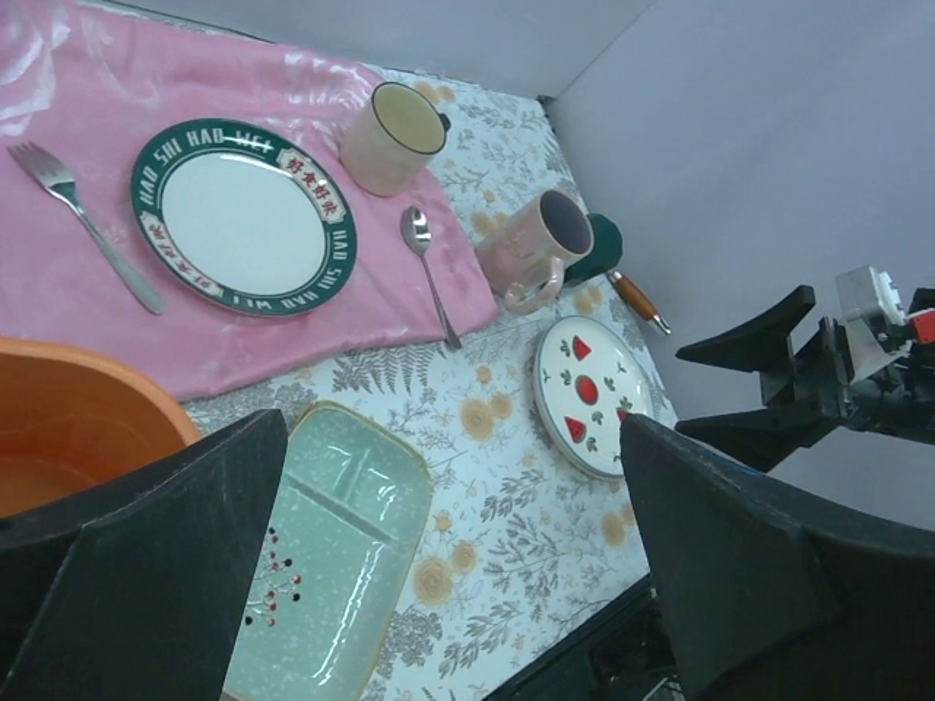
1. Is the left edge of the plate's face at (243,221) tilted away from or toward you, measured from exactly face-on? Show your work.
Normal (right, down, forward): [0.60, -0.36, -0.72]
Result: Toward
